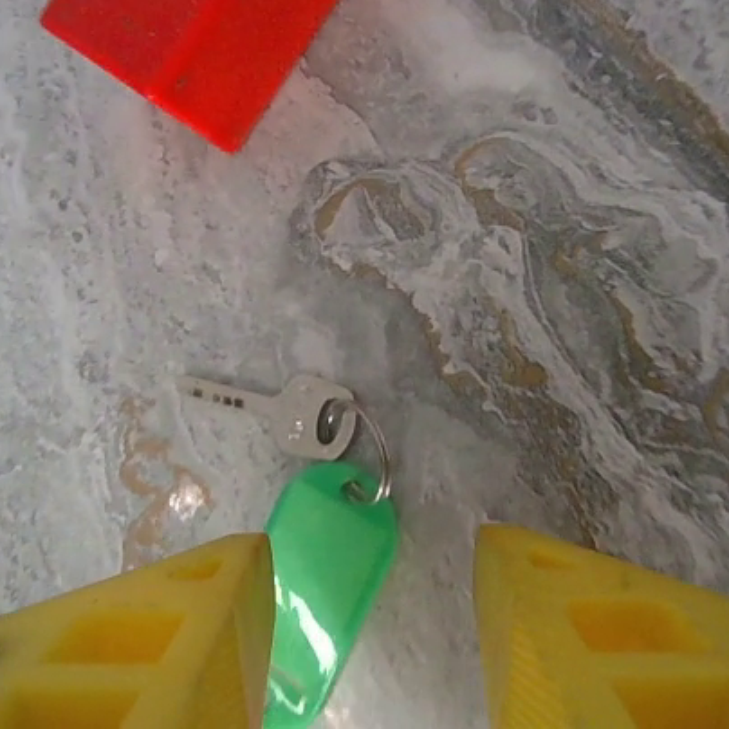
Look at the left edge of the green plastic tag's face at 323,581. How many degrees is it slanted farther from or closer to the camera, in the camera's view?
Farther from the camera by 18 deg
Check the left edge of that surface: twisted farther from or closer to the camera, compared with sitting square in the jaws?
Farther from the camera
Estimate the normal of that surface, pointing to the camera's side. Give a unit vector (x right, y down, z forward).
[-0.25, -0.02, -0.97]
